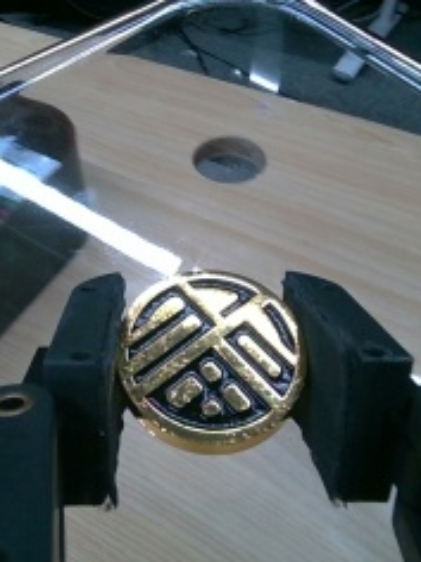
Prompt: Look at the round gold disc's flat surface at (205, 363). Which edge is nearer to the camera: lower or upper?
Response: The lower edge

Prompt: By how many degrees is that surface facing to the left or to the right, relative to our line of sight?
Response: 2° to the right

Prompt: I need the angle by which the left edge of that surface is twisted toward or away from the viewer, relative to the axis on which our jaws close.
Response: 4° away from the viewer

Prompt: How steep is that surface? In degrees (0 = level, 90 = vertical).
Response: 5°

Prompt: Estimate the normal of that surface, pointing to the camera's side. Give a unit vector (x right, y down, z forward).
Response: (0.03, -0.55, -0.84)

